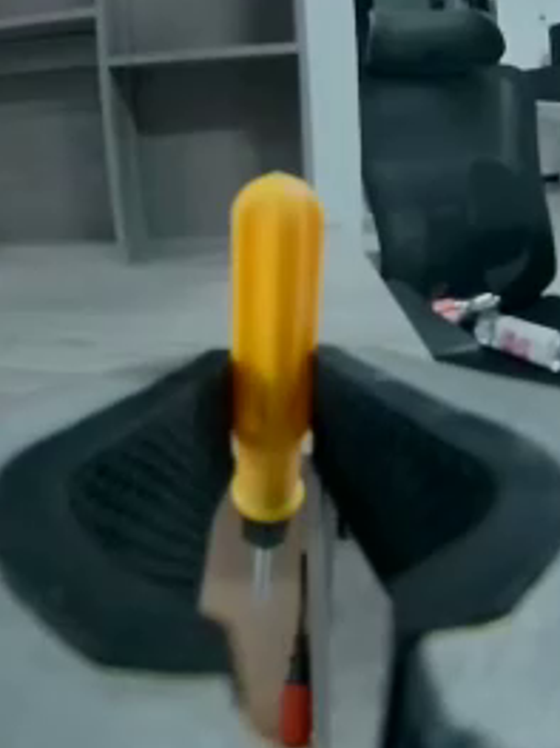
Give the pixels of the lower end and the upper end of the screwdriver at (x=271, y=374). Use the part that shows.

(x=258, y=598) and (x=279, y=174)

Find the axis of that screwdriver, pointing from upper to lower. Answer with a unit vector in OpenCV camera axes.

[-0.05, 0.78, 0.62]

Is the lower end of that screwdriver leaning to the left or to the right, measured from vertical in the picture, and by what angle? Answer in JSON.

{"direction": "left", "degrees": 3}

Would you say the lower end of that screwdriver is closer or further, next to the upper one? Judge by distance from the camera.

Further

